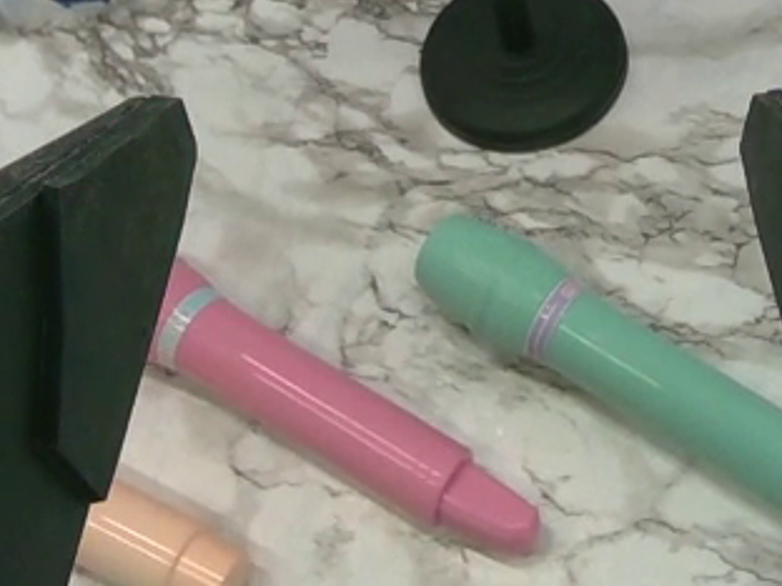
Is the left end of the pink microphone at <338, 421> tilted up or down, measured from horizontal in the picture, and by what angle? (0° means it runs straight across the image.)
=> Up by 31 degrees
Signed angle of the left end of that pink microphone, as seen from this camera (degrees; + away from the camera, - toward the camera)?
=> 20
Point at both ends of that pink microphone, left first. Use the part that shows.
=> <145, 304> and <537, 540>
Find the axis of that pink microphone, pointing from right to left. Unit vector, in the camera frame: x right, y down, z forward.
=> x=-0.83, y=-0.44, z=0.35
